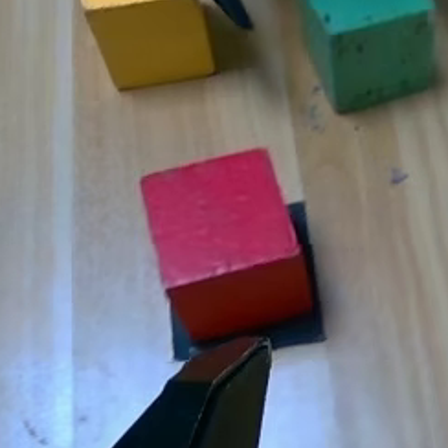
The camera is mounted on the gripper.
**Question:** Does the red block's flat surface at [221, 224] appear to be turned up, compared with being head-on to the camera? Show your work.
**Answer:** Normal (right, down, forward): [-0.16, -0.54, -0.82]
Result: yep

